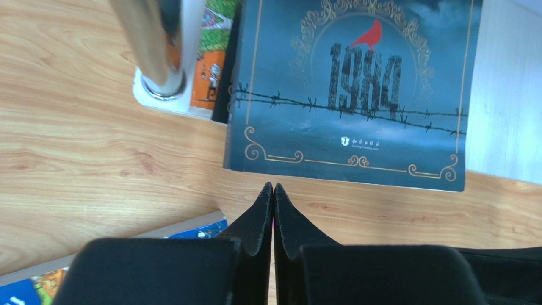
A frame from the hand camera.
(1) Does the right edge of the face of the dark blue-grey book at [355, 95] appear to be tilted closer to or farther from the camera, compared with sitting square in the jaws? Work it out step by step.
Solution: Normal (right, down, forward): (0.18, -0.03, -0.98)
Line between the fingertips: (1.00, 0.01, -0.02)
Result: farther from the camera
